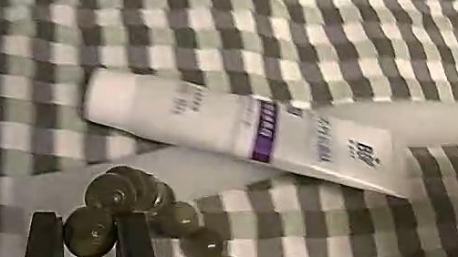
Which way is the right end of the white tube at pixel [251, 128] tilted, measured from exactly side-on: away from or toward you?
away

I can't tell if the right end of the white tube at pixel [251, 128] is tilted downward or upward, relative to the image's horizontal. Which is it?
down

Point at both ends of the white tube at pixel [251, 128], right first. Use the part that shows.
[414, 166] and [86, 90]

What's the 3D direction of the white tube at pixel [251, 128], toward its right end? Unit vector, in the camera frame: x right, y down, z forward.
(0.97, 0.23, 0.11)

